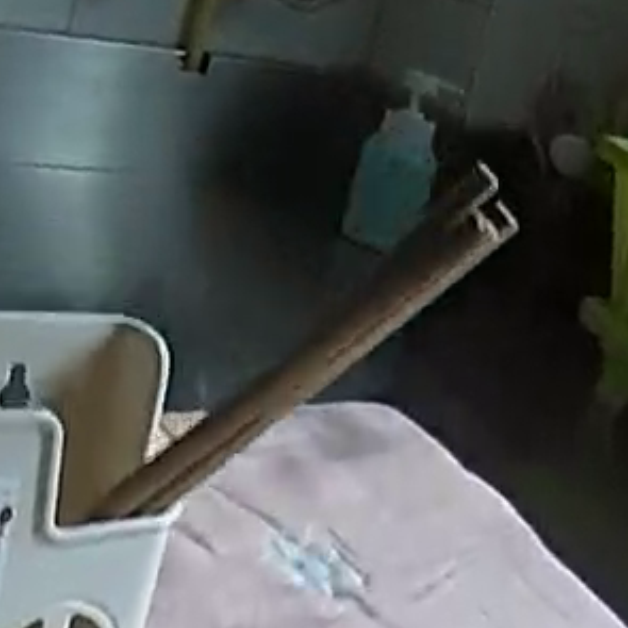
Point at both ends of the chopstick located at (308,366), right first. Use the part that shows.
(511,199) and (102,533)
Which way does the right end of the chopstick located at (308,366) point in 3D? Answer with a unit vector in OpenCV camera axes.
[0.72, -0.60, -0.34]
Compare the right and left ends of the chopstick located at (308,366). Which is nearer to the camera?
Right
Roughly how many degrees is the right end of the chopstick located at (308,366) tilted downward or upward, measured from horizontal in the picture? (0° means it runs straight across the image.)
Up by 39 deg
